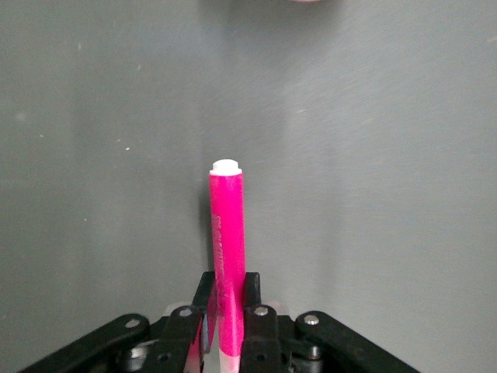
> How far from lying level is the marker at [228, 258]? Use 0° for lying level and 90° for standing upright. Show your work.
Ends: upper [226, 159]; lower [232, 372]
Axis, lower to upper (right, down, forward): x=-0.01, y=-0.99, z=-0.16
Up: x=-0.01, y=0.08, z=-1.00
Result: 5°
